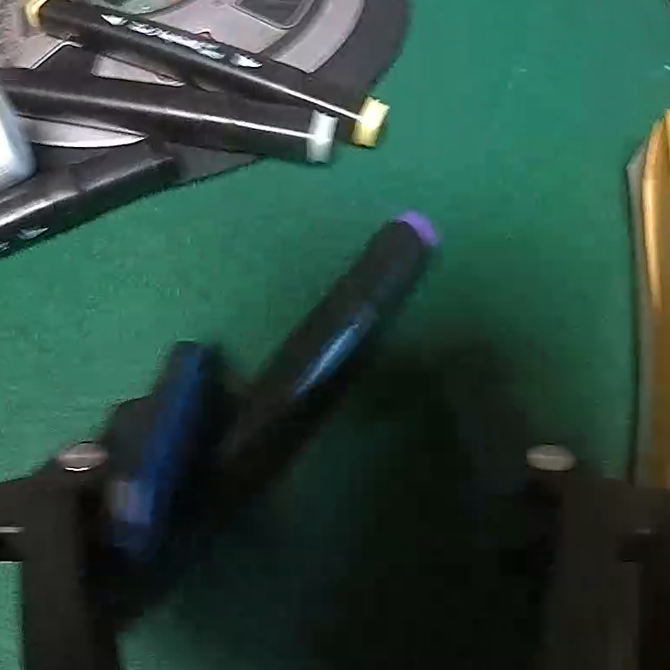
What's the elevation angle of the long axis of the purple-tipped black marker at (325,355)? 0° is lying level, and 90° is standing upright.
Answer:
3°.
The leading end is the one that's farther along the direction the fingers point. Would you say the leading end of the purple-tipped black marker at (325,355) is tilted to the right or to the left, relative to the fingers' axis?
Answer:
To the right.
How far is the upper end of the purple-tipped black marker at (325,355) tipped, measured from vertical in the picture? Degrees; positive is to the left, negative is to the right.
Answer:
-35
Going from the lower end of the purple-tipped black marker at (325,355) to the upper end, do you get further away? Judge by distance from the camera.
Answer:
Yes.
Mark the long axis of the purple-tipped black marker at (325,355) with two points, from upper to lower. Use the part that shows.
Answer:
(421,214) and (223,492)
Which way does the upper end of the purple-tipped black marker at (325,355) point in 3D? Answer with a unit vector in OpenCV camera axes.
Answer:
(0.55, -0.79, 0.28)
